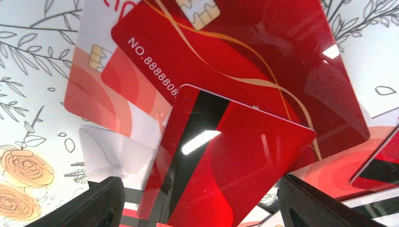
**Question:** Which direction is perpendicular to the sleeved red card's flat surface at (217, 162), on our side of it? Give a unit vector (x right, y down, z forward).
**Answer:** x=-0.08, y=0.50, z=-0.86

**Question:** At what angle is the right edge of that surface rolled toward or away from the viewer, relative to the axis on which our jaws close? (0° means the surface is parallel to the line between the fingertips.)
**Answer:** 3 degrees toward the viewer

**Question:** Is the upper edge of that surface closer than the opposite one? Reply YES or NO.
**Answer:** YES

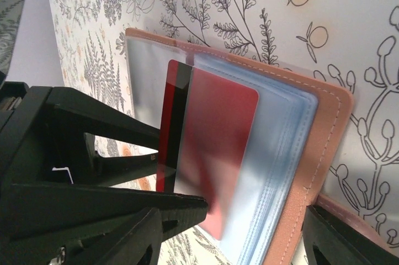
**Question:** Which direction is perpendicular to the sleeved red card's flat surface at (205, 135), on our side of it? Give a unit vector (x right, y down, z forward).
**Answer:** x=-0.74, y=0.24, z=-0.63

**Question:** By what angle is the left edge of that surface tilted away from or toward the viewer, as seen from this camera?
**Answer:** 48 degrees away from the viewer

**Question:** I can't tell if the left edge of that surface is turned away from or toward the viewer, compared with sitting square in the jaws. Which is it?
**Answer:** away from the viewer

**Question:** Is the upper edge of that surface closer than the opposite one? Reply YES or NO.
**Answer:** YES

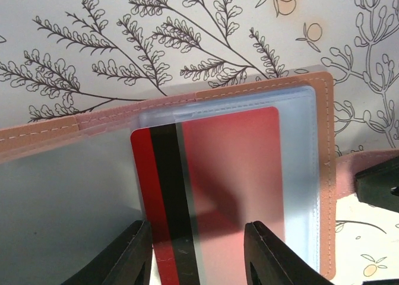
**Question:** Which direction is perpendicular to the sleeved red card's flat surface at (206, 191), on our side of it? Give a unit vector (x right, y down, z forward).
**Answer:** x=0.24, y=0.25, z=-0.94

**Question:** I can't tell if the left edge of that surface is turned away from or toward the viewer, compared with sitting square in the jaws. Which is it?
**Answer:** toward the viewer

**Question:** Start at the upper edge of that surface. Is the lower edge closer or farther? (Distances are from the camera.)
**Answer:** farther

